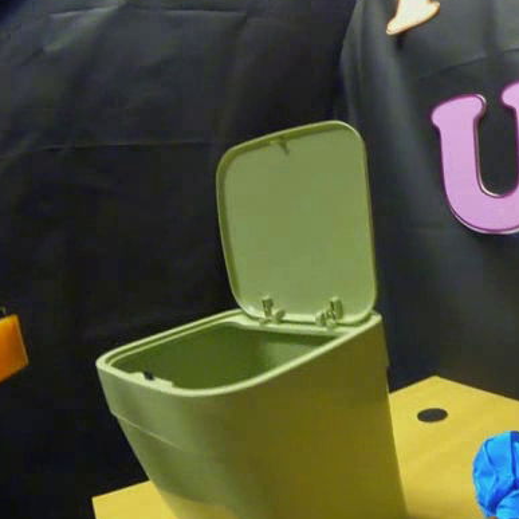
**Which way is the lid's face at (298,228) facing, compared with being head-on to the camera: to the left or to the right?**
Left.

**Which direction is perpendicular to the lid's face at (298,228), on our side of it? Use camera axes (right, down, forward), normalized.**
x=-0.69, y=0.17, z=-0.70

